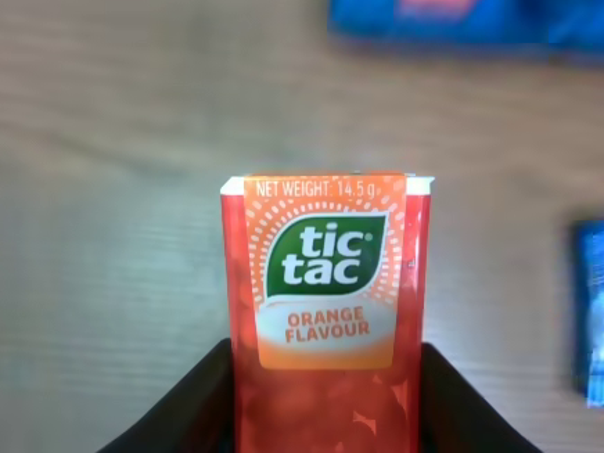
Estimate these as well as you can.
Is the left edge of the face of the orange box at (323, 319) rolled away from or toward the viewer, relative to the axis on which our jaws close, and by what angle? toward the viewer by 1°
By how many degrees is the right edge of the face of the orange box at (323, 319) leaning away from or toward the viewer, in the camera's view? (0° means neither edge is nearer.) toward the viewer by 2°
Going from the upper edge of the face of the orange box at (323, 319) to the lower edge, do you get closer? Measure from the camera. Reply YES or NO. NO
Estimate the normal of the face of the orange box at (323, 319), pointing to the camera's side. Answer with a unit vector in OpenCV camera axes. (-0.08, 0.11, -0.99)
